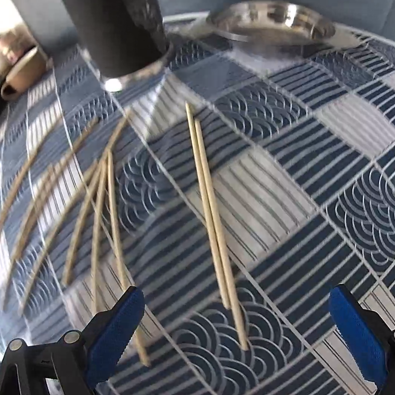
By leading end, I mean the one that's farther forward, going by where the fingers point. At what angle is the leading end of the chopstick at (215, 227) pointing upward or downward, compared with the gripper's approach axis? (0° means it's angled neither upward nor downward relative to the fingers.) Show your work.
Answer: Ends: upper (189, 102); lower (246, 350)
Axis, lower to upper (right, down, forward): (-0.18, -0.89, 0.42)
Fingers: (0.15, -0.15, 0.98)
Result: Upward by 58°.
